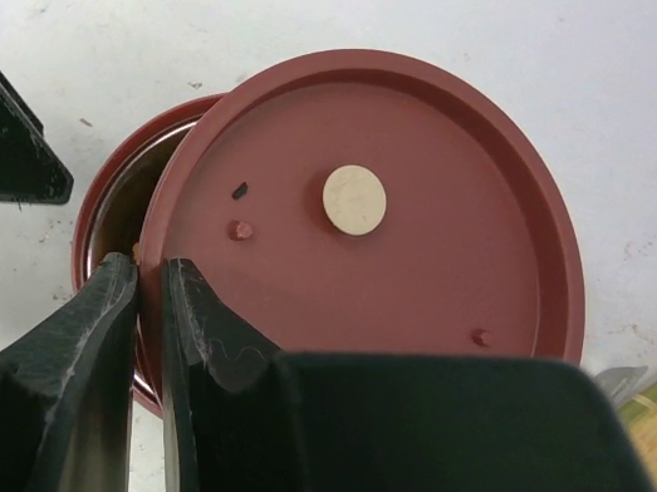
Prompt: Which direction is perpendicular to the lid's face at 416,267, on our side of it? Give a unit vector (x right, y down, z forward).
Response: x=0.42, y=-0.03, z=-0.91

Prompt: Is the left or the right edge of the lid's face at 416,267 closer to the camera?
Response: left

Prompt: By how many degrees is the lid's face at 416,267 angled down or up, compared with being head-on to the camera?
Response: 0°

